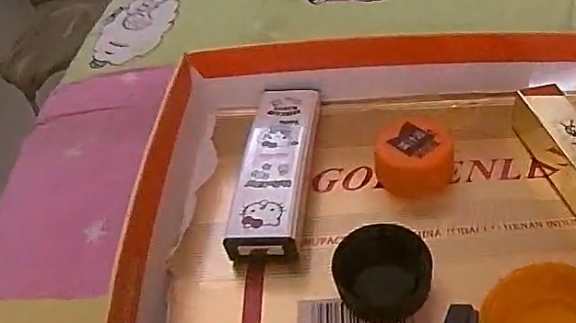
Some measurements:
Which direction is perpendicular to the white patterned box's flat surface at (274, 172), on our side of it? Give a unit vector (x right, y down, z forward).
(-0.14, -0.72, -0.68)
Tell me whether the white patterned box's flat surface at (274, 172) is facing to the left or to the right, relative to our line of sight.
Left
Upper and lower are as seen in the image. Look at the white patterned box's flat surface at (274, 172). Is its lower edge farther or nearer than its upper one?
Nearer
